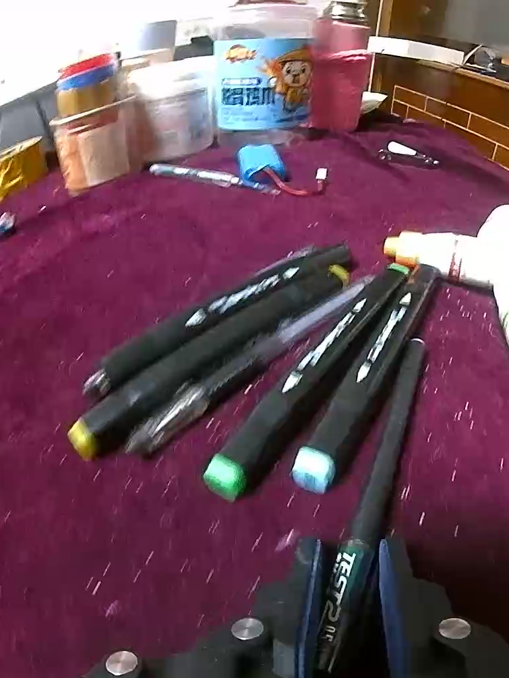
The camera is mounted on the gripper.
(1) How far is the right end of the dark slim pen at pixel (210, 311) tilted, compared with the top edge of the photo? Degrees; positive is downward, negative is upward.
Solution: -30
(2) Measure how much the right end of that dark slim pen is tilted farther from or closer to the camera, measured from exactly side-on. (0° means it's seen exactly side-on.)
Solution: 29° farther
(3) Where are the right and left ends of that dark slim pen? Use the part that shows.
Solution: (345, 243) and (83, 393)
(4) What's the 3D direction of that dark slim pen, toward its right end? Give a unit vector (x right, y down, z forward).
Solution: [0.75, -0.47, 0.47]
